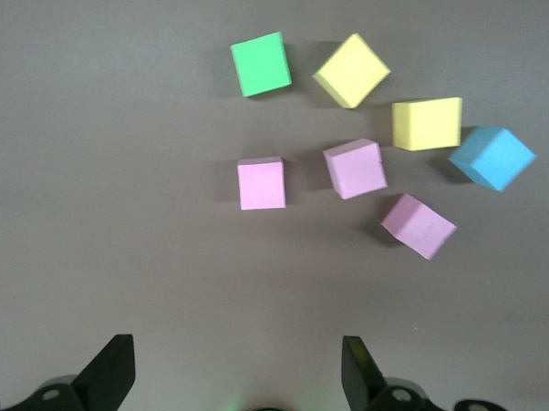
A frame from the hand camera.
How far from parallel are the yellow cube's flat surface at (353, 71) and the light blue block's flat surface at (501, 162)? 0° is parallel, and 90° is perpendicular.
1 deg.

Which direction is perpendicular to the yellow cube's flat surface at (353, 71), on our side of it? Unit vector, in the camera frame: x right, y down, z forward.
(0.05, 0.27, -0.96)

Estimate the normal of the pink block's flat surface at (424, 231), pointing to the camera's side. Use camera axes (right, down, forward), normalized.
(0.06, 0.24, -0.97)

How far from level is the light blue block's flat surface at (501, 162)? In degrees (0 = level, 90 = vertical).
0 deg.

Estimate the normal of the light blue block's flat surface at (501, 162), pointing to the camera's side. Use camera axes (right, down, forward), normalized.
(0.04, 0.26, -0.96)

